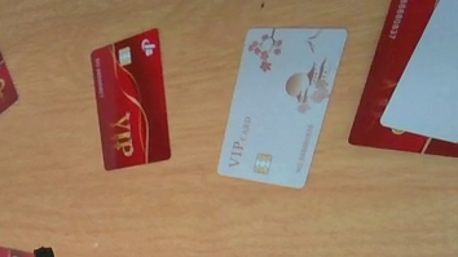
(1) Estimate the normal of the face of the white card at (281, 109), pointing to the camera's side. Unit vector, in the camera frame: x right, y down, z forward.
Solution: (-0.32, -0.05, -0.95)
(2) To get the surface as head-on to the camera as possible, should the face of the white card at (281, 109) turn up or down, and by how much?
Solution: turn it down by 4°
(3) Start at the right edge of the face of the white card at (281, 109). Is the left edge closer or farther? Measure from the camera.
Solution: farther
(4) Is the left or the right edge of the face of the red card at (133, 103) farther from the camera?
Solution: the left edge
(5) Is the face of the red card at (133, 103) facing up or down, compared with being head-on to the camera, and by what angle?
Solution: up by 5°
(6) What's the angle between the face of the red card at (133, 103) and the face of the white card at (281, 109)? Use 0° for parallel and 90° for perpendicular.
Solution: 0°
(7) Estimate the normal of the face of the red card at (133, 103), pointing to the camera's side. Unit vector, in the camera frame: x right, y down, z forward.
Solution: (-0.32, -0.04, -0.94)
